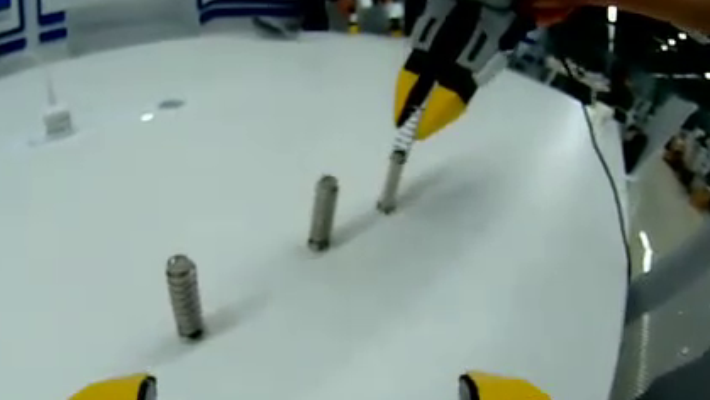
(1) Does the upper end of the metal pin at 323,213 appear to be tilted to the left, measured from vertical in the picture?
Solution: Nope.
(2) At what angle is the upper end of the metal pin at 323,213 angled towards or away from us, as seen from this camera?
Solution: 37 degrees towards.
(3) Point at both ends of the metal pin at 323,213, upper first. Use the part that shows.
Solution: 329,175 and 317,250
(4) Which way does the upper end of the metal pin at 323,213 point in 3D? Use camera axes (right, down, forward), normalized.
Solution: (0.18, -0.82, -0.55)
